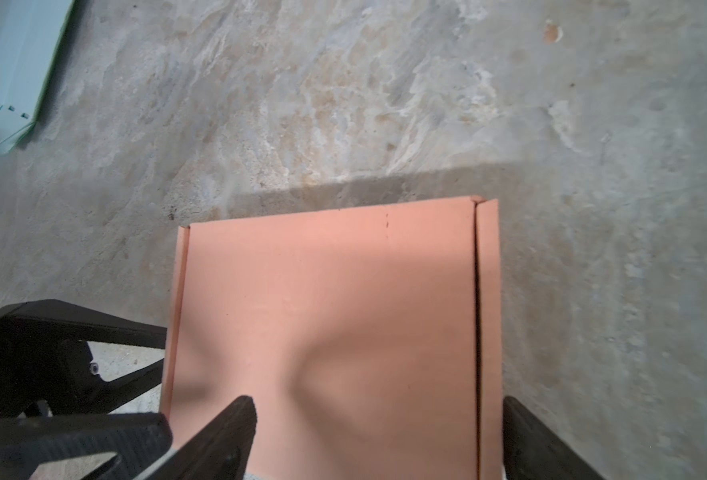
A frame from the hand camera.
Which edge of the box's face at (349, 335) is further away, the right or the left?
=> Left.
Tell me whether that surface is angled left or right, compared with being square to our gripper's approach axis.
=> Left.
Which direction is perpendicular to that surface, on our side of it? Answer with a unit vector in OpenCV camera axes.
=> x=-0.42, y=-0.17, z=-0.89
